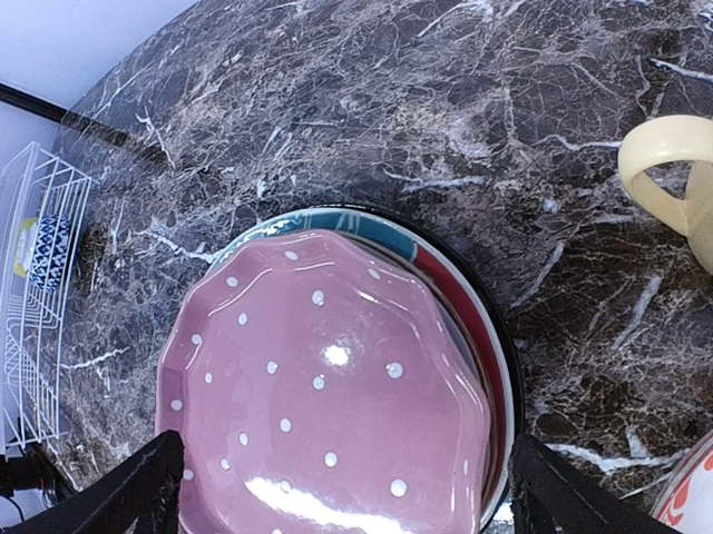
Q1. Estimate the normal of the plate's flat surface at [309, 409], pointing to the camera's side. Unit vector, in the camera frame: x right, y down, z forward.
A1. (-0.51, -0.20, -0.84)

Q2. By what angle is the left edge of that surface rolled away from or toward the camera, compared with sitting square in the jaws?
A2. 32° away from the camera.

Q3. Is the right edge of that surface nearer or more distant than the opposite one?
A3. Nearer.

